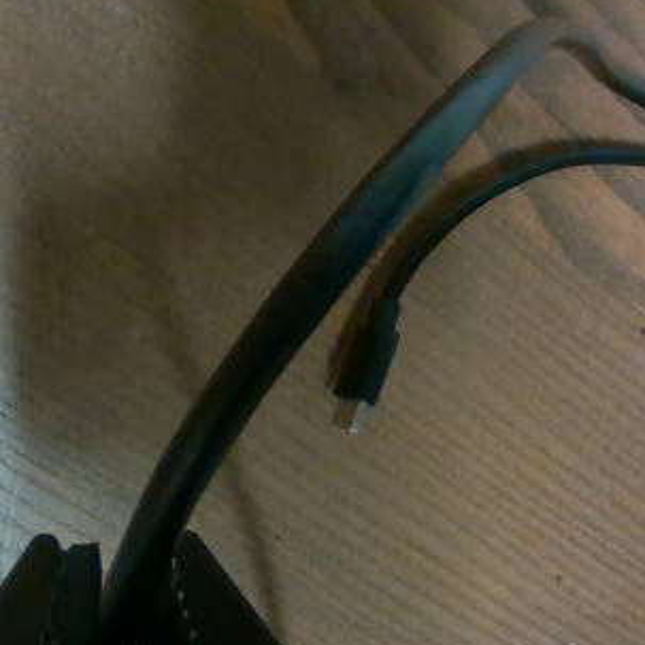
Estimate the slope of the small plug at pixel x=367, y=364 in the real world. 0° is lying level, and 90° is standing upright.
3 degrees
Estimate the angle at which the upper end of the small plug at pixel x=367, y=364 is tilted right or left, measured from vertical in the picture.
18 degrees right
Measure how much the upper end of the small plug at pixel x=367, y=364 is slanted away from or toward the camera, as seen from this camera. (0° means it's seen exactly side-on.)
4 degrees toward
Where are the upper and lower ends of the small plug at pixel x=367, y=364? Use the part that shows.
x=388, y=298 and x=345, y=430
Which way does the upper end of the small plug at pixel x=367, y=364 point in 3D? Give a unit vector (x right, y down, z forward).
(0.29, -0.96, -0.04)
